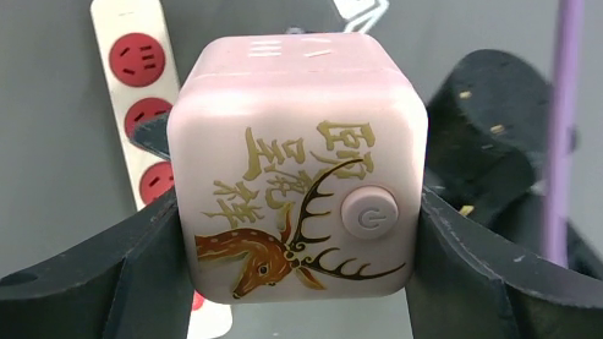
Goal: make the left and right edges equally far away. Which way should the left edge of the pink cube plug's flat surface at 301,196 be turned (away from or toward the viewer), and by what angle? turn it away from the viewer by 2°
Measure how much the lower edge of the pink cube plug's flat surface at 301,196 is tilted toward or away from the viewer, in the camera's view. away from the viewer by 29°
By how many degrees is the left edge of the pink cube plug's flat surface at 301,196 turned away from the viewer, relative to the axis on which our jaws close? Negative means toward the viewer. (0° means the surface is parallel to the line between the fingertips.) -3
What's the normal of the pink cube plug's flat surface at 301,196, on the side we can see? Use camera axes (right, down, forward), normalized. (0.04, 0.43, -0.90)
